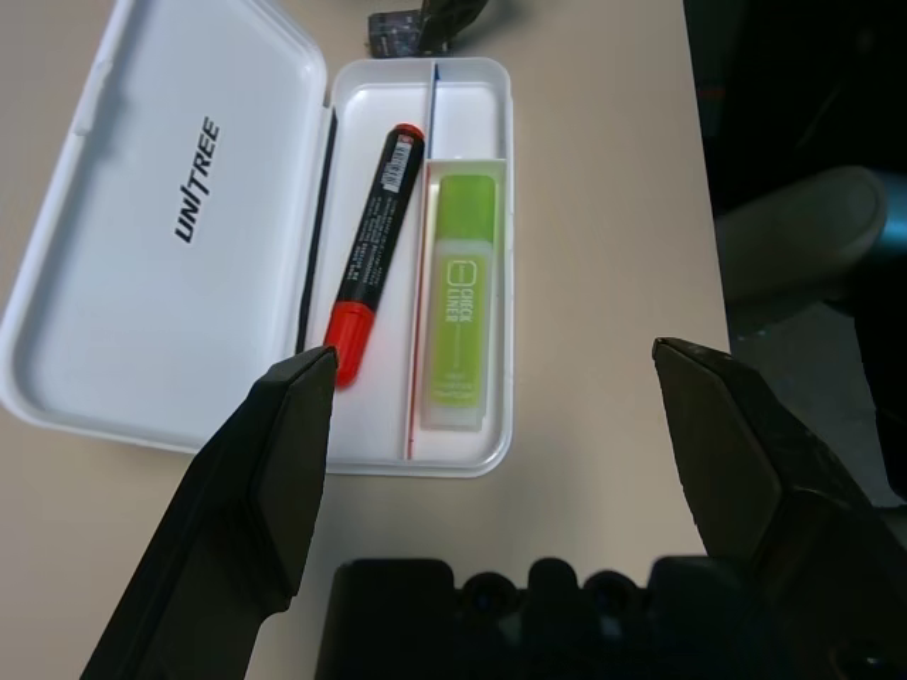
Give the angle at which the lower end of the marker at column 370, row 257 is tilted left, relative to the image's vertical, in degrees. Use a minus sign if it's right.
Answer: 16
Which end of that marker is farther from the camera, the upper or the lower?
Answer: The upper end.
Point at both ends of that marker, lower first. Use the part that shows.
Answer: column 333, row 384 and column 408, row 124
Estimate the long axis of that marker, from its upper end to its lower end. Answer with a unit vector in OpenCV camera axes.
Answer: x=-0.20, y=0.92, z=-0.35
